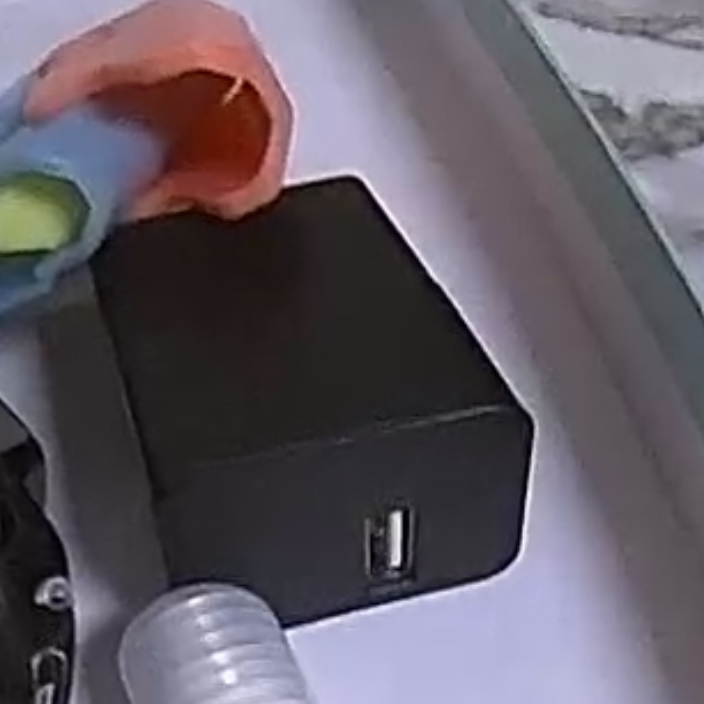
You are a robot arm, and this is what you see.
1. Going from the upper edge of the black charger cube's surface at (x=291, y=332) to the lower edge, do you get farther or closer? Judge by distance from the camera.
closer
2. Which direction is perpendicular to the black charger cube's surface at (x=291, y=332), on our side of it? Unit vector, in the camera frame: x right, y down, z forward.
[-0.02, -0.73, -0.68]
